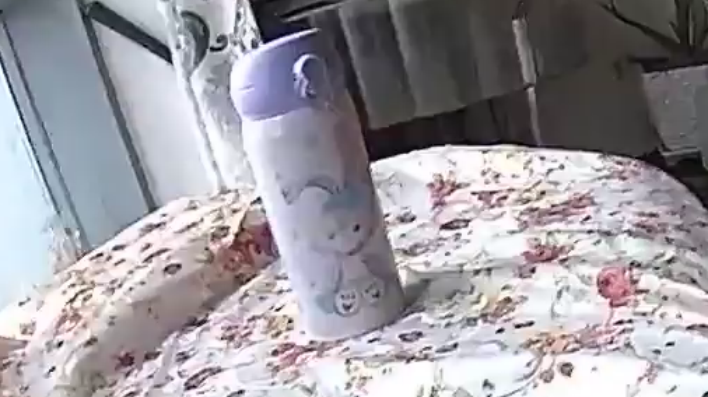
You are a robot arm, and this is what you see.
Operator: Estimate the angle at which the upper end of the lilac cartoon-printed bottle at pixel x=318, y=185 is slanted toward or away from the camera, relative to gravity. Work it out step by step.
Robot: Ends: upper x=283, y=38; lower x=356, y=334
Axis, lower to upper (right, down, forward): [-0.25, -0.94, -0.23]
Up: [-0.27, -0.92, -0.28]
Result: 3 degrees away
